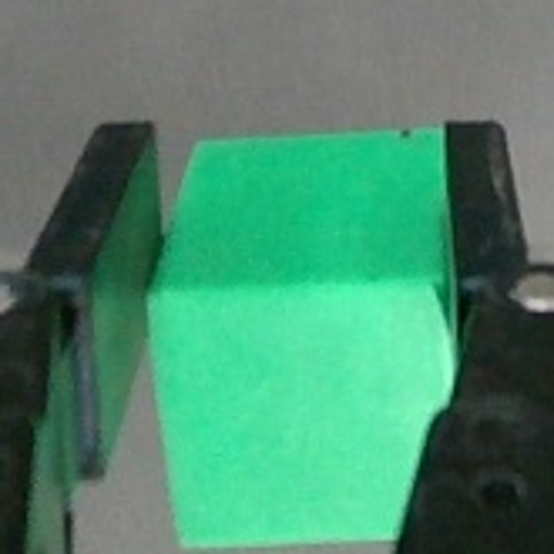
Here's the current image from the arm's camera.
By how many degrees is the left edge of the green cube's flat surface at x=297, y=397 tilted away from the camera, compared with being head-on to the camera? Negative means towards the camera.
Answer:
7
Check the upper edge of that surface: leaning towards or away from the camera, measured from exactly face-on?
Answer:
Towards the camera
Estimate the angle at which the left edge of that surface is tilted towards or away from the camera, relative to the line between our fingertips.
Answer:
Away from the camera by 3°
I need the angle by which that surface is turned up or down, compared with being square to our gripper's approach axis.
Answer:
Down by 4°
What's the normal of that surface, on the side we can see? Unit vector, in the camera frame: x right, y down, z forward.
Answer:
x=-0.12, y=0.50, z=-0.86
